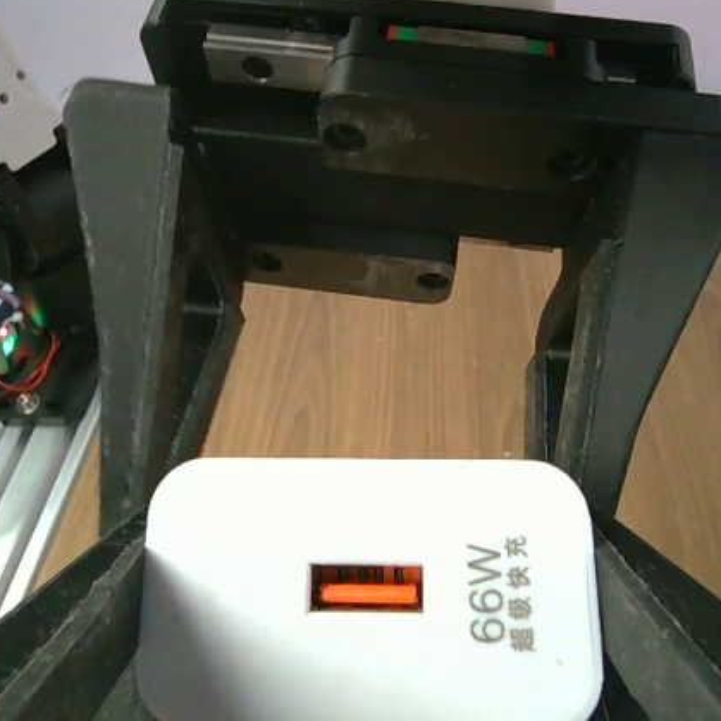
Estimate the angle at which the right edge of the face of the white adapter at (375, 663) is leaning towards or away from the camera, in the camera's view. Towards the camera by 2°
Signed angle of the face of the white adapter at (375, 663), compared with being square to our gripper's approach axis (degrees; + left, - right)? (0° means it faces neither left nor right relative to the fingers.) 3
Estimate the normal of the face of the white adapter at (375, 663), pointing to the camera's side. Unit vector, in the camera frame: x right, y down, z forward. [-0.05, -0.19, -0.98]
